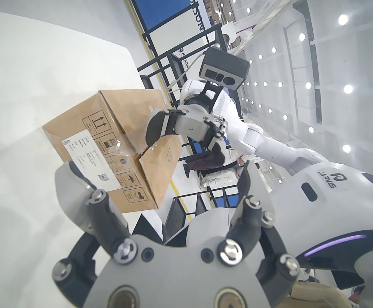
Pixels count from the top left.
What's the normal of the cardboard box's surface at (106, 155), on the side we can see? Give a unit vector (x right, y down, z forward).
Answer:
(-0.12, 0.40, -0.91)
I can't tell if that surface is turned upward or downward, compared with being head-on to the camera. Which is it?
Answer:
Down
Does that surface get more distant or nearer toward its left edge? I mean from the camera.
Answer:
More distant
